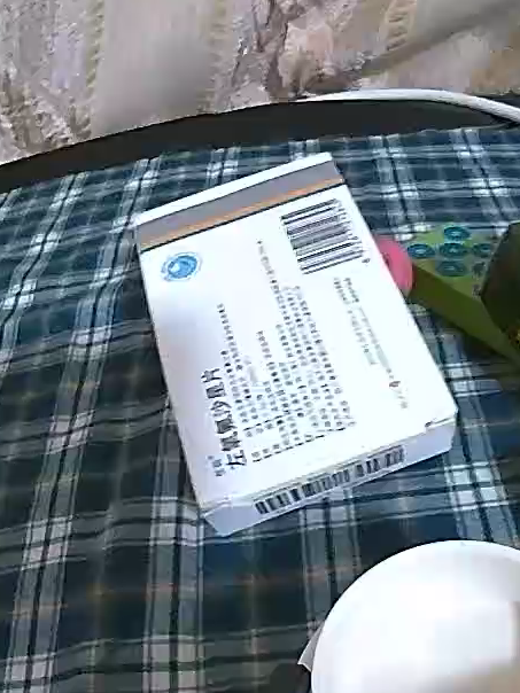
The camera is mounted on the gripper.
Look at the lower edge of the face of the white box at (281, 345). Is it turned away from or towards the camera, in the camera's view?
Towards the camera

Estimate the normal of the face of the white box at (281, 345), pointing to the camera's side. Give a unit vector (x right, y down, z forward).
x=-0.20, y=-0.57, z=-0.79

